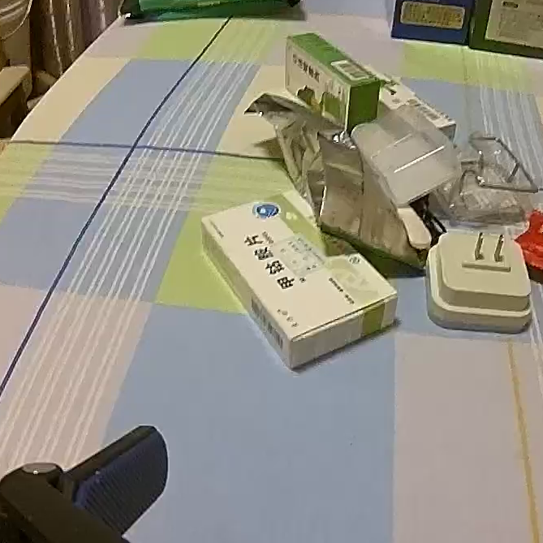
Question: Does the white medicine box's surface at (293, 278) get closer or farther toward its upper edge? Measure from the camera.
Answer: Farther.

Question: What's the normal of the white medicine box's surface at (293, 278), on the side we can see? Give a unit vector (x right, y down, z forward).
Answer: (-0.02, -0.73, -0.68)

